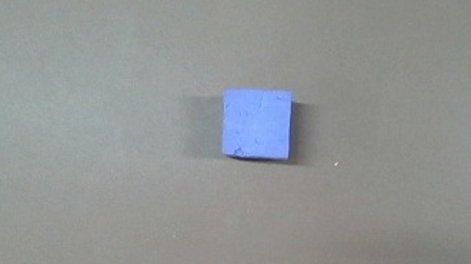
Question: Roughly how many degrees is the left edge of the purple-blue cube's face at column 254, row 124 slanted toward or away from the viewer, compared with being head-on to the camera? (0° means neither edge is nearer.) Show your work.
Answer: Normal (right, down, forward): x=-0.05, y=-0.08, z=-1.00
Result: 1° away.

